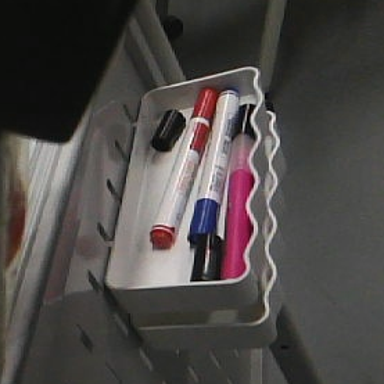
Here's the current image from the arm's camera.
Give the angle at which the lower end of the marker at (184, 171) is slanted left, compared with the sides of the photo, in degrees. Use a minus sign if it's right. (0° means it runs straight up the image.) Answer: 18
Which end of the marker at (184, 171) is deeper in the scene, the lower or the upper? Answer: upper
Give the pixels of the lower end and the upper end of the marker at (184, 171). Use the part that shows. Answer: (158, 249) and (212, 88)
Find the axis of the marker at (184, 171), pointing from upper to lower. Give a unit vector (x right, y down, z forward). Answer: [-0.20, 0.71, -0.67]
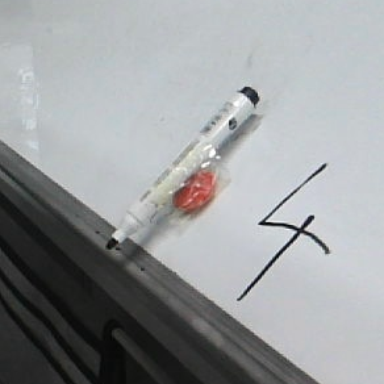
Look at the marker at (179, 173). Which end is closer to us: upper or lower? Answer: lower
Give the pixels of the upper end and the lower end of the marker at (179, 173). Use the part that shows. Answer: (255, 90) and (109, 249)
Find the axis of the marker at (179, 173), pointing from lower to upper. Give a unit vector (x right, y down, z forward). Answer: [0.67, -0.73, 0.15]
